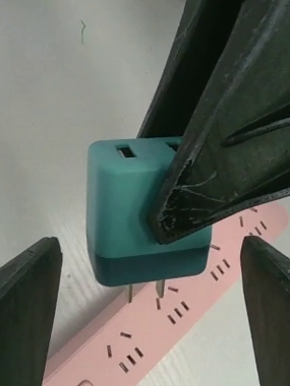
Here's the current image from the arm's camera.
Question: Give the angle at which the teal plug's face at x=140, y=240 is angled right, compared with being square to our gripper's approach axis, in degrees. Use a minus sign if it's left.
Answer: 16

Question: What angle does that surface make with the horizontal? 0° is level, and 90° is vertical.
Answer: 32°

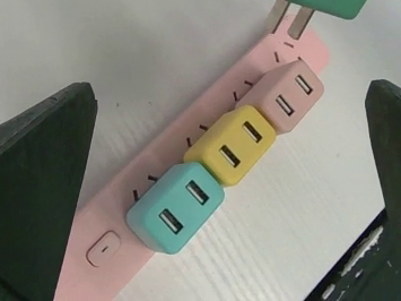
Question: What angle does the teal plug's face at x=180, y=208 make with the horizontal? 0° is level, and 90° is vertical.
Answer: 1°

